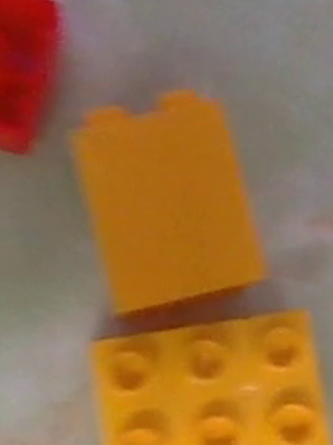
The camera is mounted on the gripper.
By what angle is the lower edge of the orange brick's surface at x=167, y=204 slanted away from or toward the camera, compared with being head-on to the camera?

10° toward the camera

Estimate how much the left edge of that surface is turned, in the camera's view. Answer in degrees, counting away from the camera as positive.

-2

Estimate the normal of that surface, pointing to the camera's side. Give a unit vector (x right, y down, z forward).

(0.04, -0.15, -0.99)

